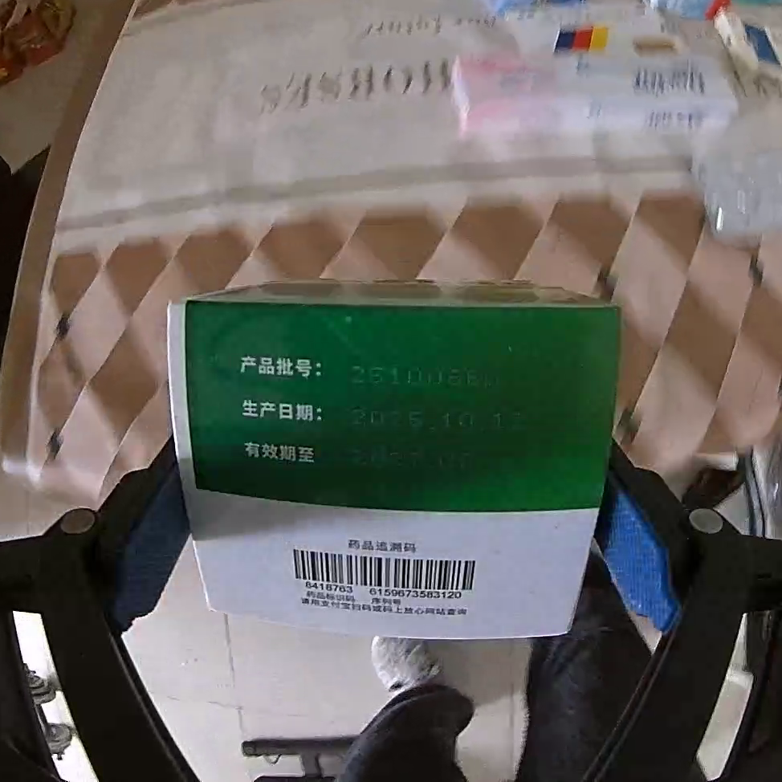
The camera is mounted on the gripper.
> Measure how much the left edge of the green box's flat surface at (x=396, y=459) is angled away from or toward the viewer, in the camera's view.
6° away from the viewer
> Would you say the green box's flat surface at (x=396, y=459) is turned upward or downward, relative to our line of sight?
downward
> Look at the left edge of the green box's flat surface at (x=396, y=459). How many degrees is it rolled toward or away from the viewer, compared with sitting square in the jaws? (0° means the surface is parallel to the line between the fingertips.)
6° away from the viewer
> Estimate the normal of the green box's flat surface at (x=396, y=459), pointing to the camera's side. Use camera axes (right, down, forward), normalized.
x=-0.10, y=0.27, z=-0.96
